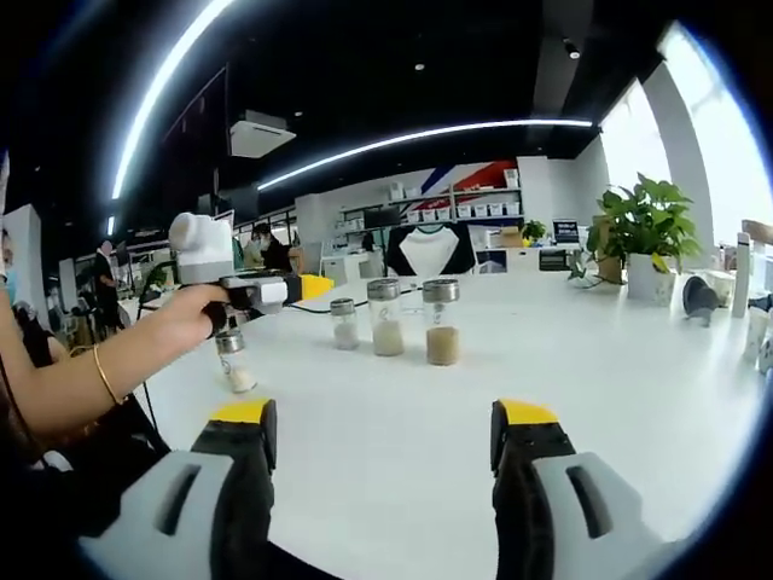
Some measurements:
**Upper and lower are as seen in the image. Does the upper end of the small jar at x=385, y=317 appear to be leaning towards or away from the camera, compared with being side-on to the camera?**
towards

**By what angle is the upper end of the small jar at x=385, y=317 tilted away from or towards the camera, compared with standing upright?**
0°

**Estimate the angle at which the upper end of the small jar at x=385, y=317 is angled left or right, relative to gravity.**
0°

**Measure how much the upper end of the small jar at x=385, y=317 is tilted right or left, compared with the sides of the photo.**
6° left

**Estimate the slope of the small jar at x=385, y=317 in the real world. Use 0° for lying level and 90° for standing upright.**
90°

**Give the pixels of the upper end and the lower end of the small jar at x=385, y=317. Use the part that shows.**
x=381, y=279 and x=389, y=356

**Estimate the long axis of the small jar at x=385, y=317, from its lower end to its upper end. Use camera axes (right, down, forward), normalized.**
[-0.10, -0.98, -0.19]

